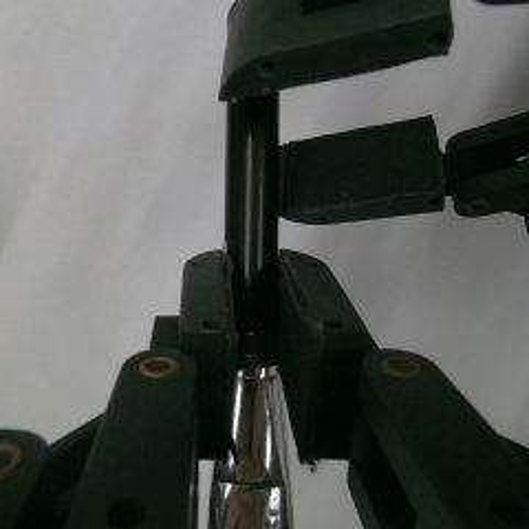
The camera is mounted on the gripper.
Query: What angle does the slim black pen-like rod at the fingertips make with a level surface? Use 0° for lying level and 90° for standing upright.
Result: 11°
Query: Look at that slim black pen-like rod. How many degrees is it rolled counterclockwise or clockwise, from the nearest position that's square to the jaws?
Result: 0°
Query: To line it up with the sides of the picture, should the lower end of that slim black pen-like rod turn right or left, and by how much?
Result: Turn it 1° right
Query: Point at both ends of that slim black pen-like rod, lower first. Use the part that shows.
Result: [251, 334] and [256, 96]
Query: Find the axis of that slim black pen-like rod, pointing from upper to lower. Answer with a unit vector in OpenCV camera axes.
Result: x=-0.02, y=0.99, z=0.10
